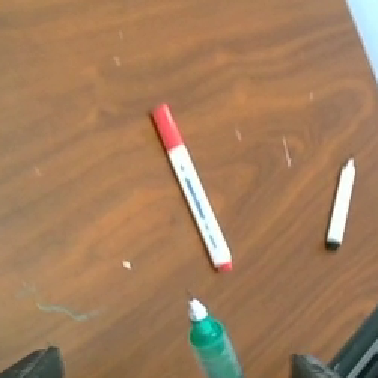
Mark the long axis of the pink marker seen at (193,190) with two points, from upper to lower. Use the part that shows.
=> (158,106) and (226,271)
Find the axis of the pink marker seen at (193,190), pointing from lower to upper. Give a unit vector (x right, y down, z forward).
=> x=-0.38, y=-0.92, z=0.00
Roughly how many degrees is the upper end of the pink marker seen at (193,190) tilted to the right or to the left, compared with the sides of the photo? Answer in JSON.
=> {"direction": "left", "degrees": 22}
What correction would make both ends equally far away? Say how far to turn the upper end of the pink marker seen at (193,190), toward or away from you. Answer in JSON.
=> {"turn": "none", "degrees": 0}
